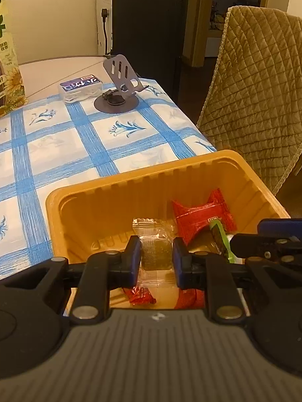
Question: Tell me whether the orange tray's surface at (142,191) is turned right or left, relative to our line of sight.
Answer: right

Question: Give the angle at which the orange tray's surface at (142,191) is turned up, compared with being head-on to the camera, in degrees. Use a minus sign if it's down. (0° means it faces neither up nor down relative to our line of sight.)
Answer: -33

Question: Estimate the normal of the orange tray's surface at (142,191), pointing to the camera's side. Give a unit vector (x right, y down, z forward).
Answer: [0.37, 0.54, -0.76]

